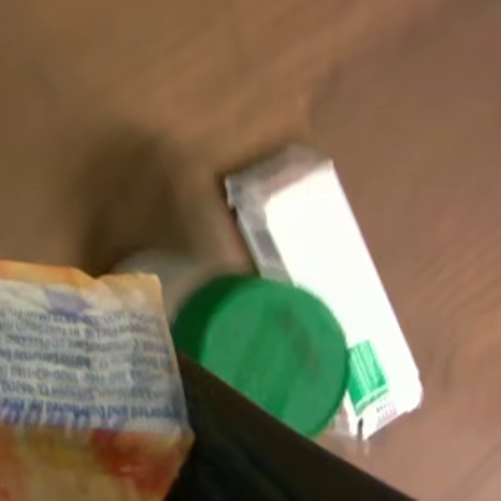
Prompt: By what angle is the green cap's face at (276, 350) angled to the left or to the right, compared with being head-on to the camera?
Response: Right by 38 degrees.

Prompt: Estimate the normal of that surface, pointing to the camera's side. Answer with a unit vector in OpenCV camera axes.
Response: (0.59, -0.07, -0.80)

